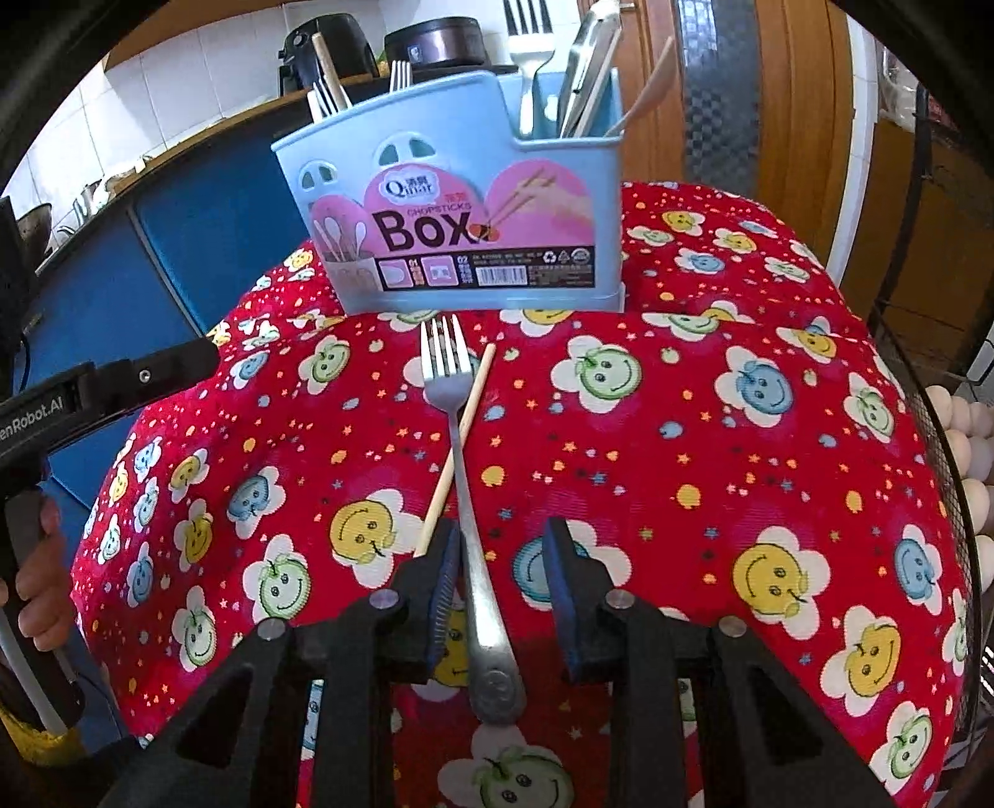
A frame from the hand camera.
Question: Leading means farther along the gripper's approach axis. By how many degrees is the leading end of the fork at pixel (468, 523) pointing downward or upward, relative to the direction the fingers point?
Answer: up by 34°

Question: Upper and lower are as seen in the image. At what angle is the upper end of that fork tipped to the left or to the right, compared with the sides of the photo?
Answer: left by 9°

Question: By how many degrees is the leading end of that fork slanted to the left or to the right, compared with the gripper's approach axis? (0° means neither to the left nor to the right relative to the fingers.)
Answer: left by 12°

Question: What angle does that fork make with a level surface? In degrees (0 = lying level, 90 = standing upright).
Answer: 0°

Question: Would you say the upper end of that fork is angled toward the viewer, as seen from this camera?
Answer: nope

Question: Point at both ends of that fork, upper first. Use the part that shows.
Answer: (440, 317) and (505, 725)

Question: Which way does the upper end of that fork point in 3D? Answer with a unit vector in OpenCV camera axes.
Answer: x=-0.18, y=-0.69, z=0.70

